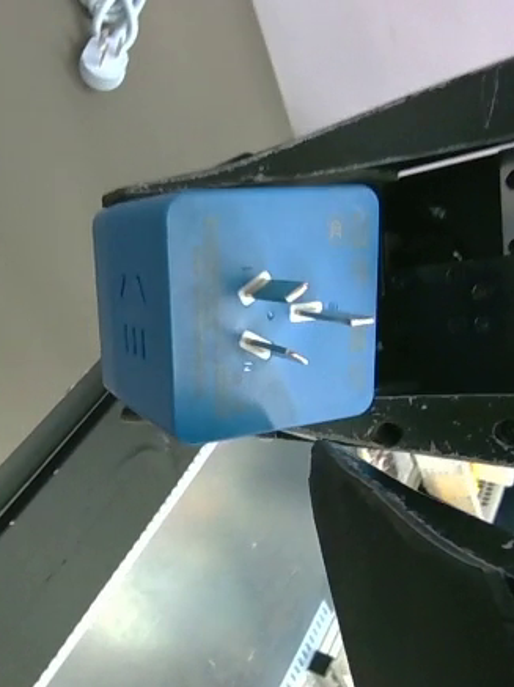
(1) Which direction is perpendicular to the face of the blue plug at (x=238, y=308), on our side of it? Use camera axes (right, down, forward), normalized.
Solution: (0.54, 0.12, -0.83)
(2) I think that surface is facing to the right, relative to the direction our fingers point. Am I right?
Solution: yep
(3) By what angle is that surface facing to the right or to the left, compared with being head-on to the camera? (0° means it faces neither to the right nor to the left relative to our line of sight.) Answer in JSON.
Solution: {"direction": "right", "degrees": 31}
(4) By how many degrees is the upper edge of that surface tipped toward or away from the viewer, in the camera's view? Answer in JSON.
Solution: {"direction": "toward", "degrees": 5}
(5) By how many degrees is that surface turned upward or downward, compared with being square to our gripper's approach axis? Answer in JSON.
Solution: {"direction": "up", "degrees": 39}
